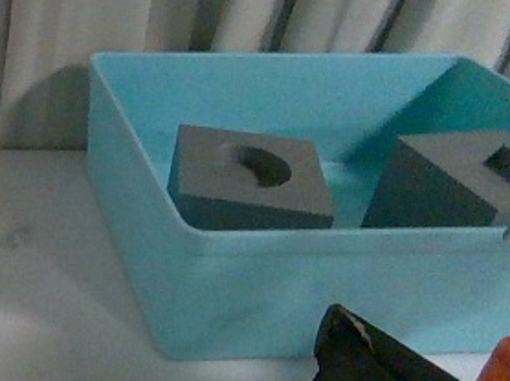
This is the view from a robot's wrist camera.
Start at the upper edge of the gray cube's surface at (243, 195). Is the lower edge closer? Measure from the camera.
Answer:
yep
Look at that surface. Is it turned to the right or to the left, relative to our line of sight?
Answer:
right
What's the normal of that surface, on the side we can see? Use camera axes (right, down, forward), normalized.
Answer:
x=0.23, y=-0.81, z=-0.53
